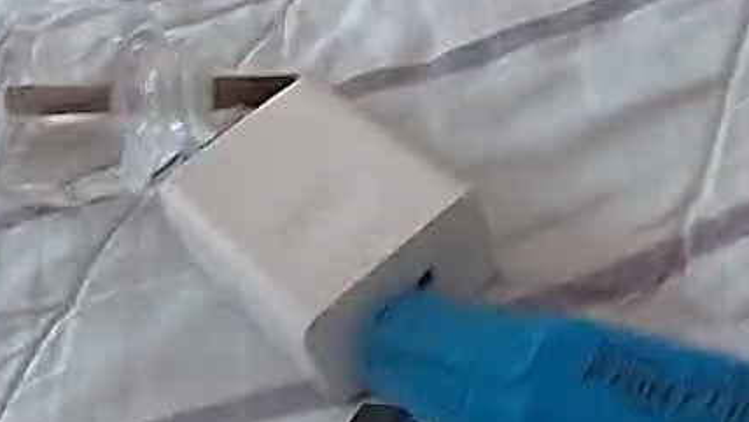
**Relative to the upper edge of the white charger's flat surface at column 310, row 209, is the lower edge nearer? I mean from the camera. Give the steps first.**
Normal (right, down, forward): x=-0.26, y=-0.65, z=-0.71
Result: yes

